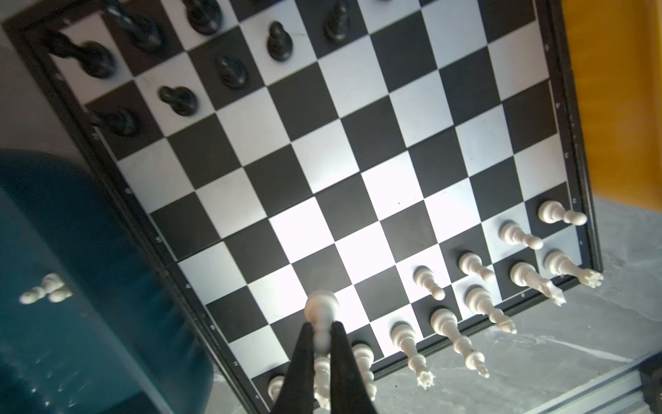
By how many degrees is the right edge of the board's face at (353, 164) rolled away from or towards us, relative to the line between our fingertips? 4 degrees away from us
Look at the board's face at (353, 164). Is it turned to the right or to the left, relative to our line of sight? to the right
